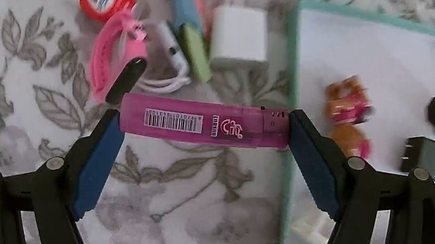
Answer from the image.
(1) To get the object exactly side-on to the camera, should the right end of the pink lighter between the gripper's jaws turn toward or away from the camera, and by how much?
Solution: 0°
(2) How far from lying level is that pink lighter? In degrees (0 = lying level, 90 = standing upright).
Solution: 4°
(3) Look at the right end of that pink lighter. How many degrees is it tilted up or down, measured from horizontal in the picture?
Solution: down by 7°
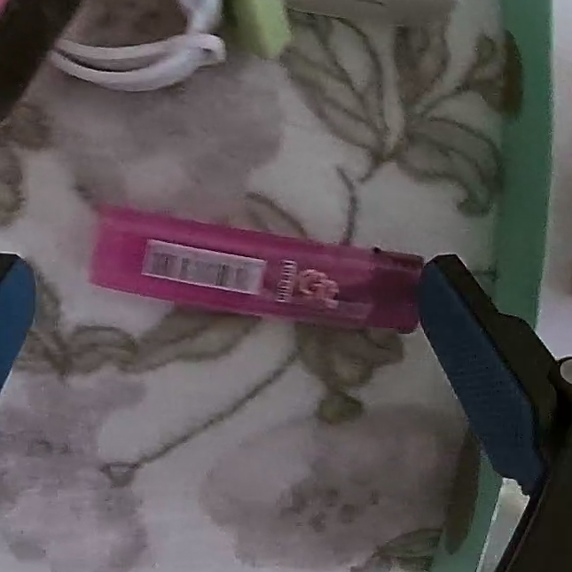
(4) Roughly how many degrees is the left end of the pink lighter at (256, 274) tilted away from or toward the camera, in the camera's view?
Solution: toward the camera by 10°
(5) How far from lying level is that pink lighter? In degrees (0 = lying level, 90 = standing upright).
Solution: 1°
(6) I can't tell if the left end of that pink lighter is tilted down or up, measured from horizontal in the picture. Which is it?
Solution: up
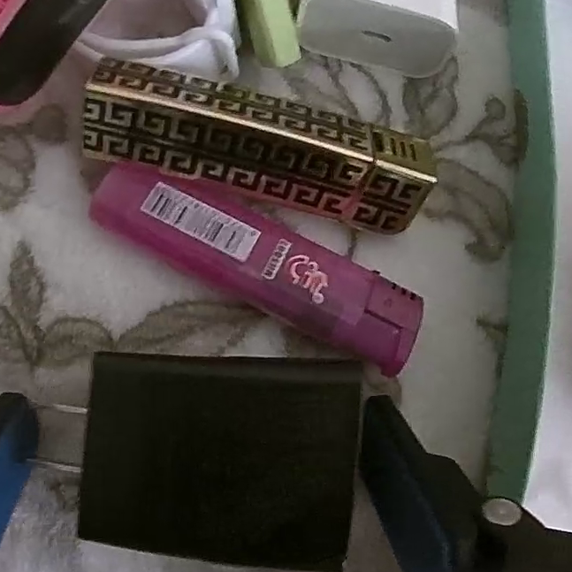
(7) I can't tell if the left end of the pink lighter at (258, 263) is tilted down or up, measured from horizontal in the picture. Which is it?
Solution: up
